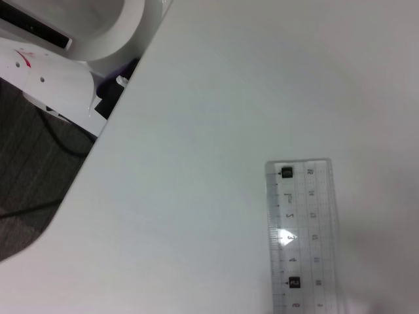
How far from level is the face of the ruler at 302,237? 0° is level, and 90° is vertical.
0°.
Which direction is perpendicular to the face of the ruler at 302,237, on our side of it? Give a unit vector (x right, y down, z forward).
x=-0.15, y=0.00, z=-0.99
